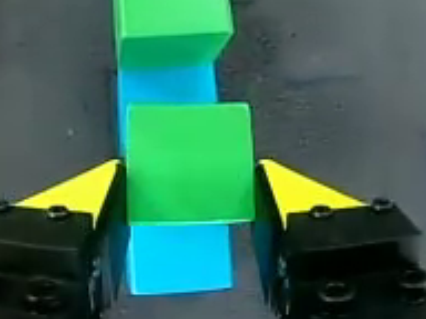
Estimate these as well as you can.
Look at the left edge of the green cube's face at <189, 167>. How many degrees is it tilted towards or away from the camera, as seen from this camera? Towards by 5°
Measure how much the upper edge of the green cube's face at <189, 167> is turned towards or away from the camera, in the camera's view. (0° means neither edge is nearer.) Away by 6°
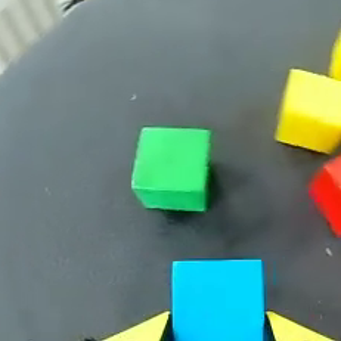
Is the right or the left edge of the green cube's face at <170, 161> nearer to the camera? Right
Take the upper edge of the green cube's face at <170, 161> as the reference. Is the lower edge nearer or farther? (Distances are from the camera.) Nearer
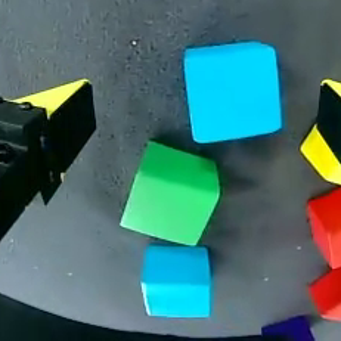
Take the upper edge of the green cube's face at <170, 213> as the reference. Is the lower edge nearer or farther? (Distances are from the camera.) Farther
